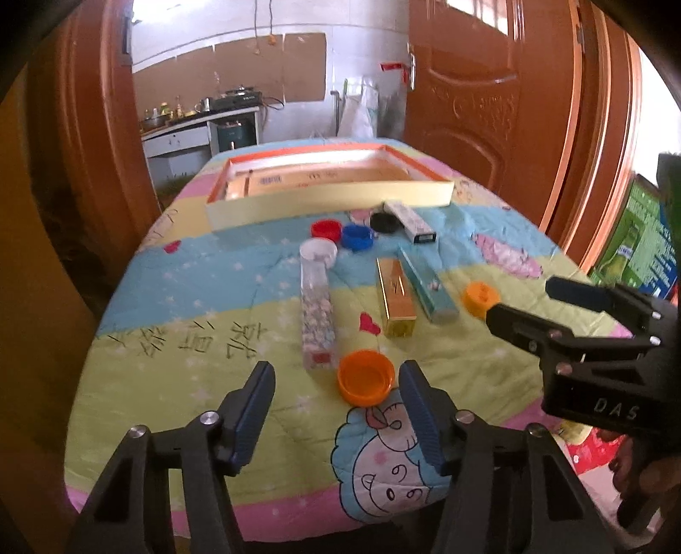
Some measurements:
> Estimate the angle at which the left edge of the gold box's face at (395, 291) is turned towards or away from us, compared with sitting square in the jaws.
away from us by 1°
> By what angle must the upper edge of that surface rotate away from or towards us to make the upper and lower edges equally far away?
turn it towards us by 47°
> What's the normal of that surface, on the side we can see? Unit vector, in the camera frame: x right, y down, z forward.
x=0.00, y=-0.76, z=-0.65
